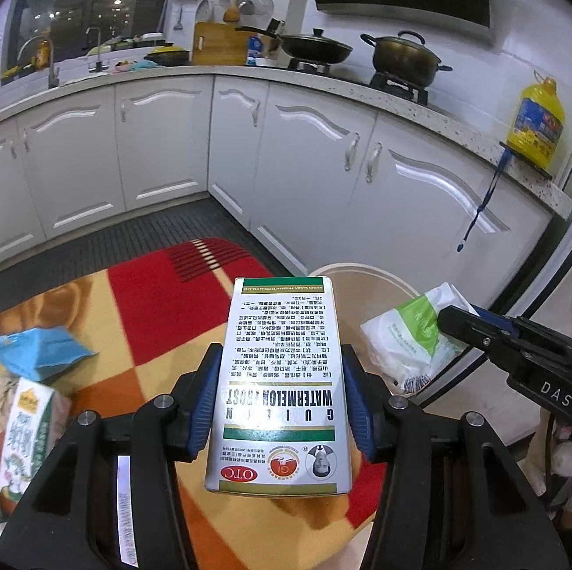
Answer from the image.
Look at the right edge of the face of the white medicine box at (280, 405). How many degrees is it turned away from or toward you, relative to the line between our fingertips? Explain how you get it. Normal (right, down, forward): (0.02, -0.65, -0.76)
Line between the fingertips: (1.00, 0.01, 0.03)
Result: toward me by 1 deg
